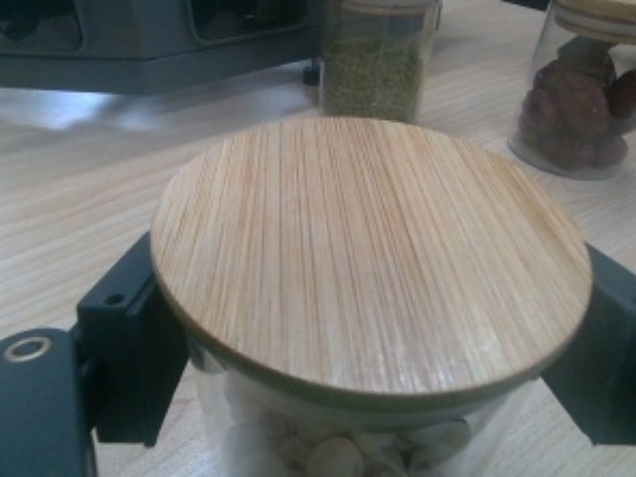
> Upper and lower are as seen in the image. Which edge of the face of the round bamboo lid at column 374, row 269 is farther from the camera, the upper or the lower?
Upper.
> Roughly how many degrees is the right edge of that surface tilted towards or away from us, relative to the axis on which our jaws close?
Away by 2 degrees.
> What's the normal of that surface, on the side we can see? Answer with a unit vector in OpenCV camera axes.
[0.05, -0.77, -0.63]
